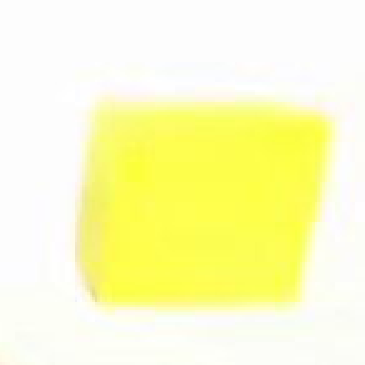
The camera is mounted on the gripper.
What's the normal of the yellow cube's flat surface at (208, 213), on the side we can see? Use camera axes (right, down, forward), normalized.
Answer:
x=0.20, y=0.17, z=-0.97
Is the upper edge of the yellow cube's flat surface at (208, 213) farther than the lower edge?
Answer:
no
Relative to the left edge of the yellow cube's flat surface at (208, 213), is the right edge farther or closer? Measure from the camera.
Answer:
farther
